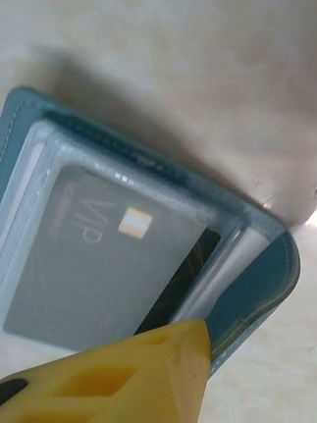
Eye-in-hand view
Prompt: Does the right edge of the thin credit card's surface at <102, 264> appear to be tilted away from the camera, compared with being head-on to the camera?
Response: no

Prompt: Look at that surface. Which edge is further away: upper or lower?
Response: lower

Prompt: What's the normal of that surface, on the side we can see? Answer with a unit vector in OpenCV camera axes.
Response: x=-0.33, y=0.48, z=-0.81

